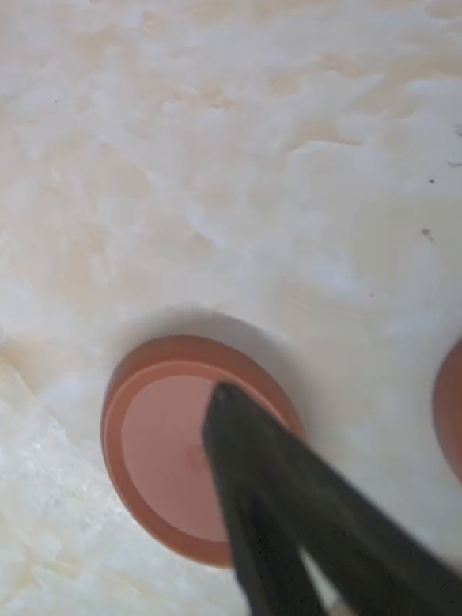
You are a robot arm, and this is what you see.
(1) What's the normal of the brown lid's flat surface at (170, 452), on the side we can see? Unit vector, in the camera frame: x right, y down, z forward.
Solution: x=0.05, y=0.26, z=-0.96
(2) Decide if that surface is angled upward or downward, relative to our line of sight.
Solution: Downward
